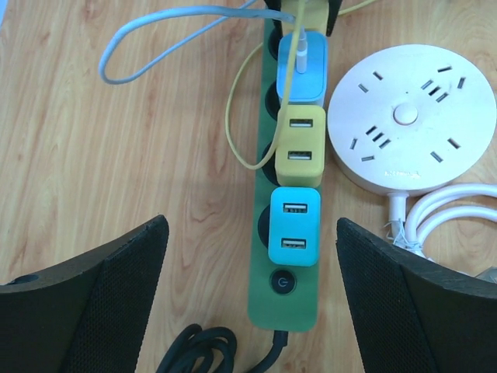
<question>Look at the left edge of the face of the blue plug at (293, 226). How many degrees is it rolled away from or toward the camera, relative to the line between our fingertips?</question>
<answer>Away by 11°</answer>
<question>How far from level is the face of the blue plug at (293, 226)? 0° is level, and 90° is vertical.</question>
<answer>8°</answer>
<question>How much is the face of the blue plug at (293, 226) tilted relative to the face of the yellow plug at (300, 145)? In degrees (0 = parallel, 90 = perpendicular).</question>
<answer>3°</answer>
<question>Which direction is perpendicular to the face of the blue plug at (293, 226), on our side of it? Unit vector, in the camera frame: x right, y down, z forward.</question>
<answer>(-0.20, -0.13, -0.97)</answer>
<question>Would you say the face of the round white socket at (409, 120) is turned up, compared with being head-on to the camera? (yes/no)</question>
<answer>Yes</answer>
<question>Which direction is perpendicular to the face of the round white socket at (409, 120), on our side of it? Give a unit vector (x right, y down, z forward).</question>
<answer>(-0.32, -0.19, -0.93)</answer>
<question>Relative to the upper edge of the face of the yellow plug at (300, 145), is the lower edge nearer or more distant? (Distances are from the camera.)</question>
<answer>Nearer</answer>
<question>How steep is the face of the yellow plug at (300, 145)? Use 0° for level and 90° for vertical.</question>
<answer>6°</answer>
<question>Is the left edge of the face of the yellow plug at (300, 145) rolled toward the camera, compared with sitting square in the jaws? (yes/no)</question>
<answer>No</answer>
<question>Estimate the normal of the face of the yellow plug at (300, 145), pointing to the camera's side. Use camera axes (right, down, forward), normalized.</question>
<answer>(-0.22, -0.17, -0.96)</answer>
